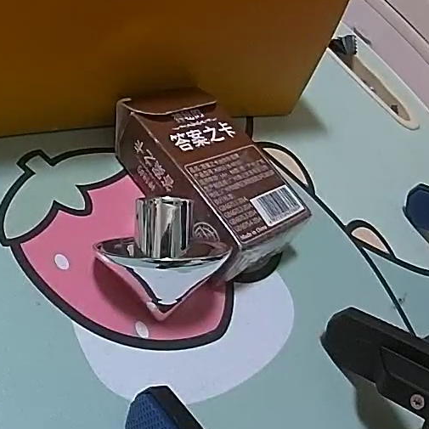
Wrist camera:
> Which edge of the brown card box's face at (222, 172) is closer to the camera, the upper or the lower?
Lower
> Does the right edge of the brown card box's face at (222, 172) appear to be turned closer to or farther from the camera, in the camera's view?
Farther
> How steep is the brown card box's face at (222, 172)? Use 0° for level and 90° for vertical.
3 degrees
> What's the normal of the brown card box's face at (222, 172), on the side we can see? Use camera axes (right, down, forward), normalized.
(0.41, -0.62, -0.67)
